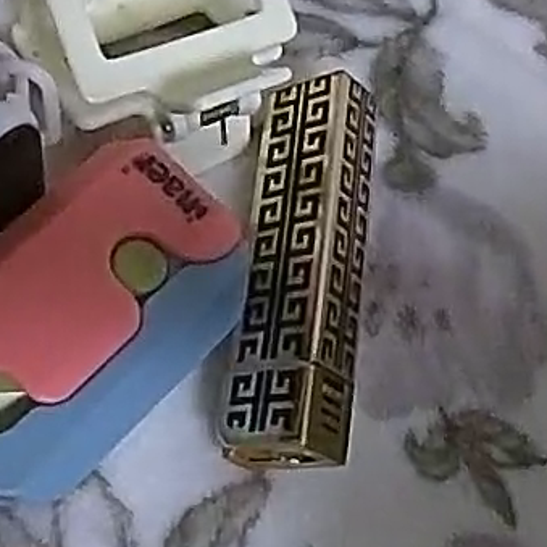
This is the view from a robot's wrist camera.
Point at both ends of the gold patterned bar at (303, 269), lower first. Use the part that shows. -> (282, 469) and (319, 68)
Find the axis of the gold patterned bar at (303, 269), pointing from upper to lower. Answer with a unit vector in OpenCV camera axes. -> (-0.10, 0.90, -0.42)
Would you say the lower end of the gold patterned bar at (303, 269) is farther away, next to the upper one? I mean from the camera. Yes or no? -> No
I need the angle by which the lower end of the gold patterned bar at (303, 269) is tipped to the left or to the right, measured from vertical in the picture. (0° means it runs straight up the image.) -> To the left by 5°
